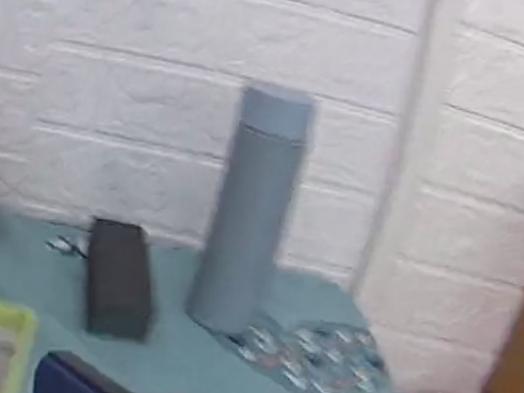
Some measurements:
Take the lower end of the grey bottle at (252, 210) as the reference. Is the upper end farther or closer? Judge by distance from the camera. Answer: closer
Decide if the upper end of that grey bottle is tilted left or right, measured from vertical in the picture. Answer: right
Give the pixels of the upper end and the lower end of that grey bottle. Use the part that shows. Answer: (282, 87) and (214, 331)
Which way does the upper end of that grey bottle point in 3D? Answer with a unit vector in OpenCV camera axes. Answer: [0.27, -0.92, -0.28]
